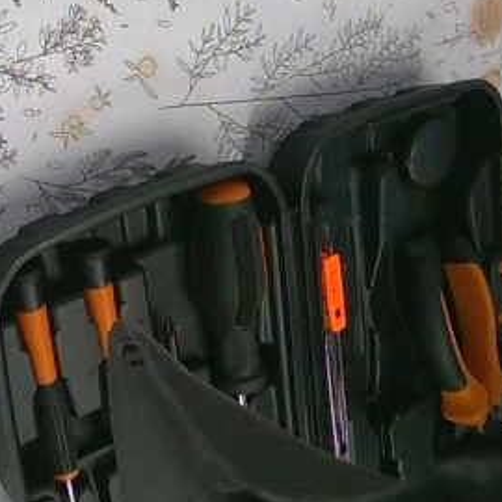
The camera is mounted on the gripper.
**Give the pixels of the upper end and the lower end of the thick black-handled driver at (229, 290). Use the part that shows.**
(222, 181) and (236, 402)

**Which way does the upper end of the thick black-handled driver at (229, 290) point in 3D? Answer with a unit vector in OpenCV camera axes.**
[-0.04, -0.89, -0.44]

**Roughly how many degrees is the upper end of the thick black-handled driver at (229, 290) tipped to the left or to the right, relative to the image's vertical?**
Left by 4 degrees

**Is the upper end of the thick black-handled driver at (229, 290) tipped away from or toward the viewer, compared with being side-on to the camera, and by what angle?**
Toward by 30 degrees

